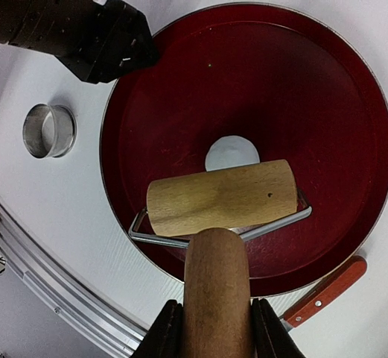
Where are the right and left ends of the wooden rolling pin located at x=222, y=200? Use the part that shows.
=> x=295, y=186 and x=148, y=213
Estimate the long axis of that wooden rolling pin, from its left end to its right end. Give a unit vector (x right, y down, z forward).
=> x=0.97, y=-0.19, z=-0.14
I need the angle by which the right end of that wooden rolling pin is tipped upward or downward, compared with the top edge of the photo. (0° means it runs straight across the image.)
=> 11 degrees up
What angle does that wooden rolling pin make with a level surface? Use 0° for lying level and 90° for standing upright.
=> 8 degrees
